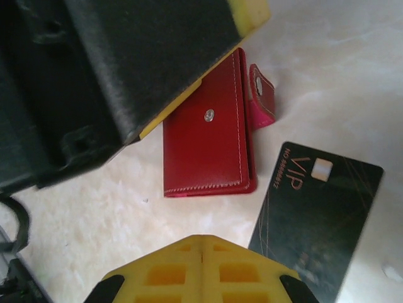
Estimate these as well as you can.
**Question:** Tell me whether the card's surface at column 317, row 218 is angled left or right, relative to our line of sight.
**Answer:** left

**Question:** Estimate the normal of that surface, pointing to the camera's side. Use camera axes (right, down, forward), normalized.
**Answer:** x=-0.61, y=-0.12, z=-0.78

